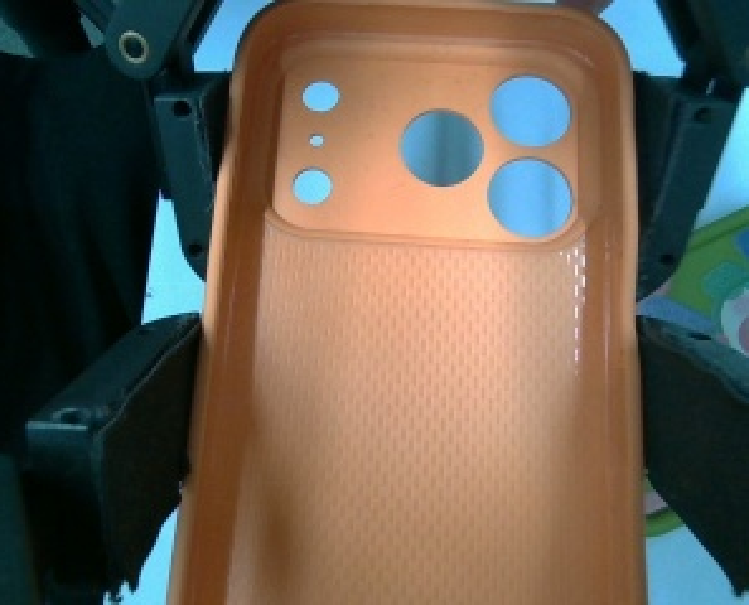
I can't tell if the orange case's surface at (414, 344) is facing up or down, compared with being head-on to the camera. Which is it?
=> Up.
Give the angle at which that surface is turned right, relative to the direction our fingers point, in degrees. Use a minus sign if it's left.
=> -2
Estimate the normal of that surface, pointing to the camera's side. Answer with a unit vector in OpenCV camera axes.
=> (0.01, -0.23, -0.97)
